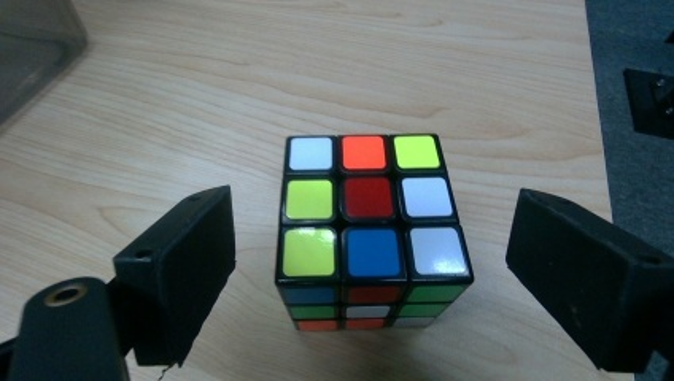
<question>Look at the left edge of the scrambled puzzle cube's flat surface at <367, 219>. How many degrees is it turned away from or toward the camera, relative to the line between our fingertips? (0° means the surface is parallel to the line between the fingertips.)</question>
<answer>away from the camera by 1°</answer>
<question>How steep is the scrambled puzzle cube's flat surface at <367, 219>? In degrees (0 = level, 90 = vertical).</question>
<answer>2°</answer>
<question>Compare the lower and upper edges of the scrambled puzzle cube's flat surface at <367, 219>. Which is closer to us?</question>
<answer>the lower edge</answer>
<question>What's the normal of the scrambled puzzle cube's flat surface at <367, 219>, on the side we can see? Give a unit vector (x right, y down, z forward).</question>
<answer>x=-0.01, y=-0.52, z=-0.85</answer>
